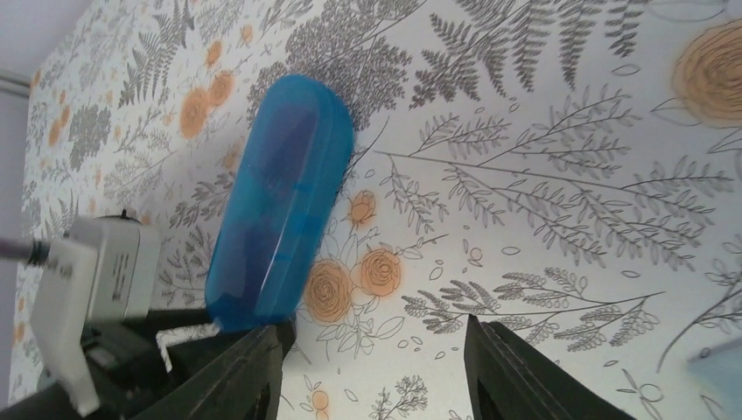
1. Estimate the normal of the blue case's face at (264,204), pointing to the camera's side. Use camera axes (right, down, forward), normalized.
[-0.52, -0.12, -0.85]
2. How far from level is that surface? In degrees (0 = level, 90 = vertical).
2°
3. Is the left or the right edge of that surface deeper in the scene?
Left
